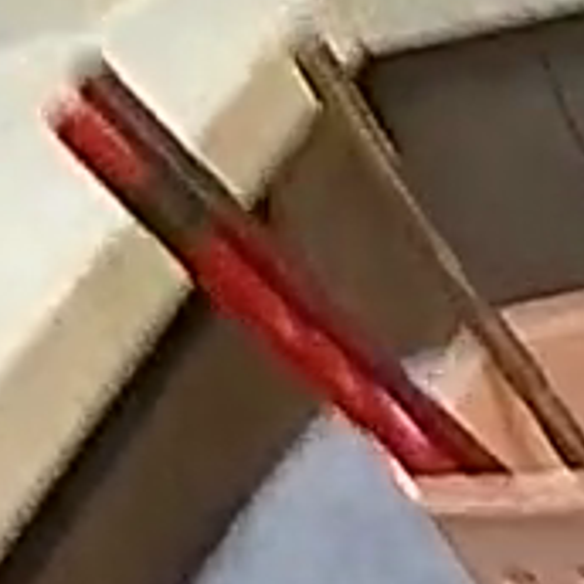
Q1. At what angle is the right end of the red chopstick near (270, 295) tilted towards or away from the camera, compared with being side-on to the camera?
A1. 14° away from the camera

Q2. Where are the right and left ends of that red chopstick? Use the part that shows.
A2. (478, 494) and (69, 90)

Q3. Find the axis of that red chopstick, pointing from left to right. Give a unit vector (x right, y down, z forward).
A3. [0.69, 0.68, 0.25]

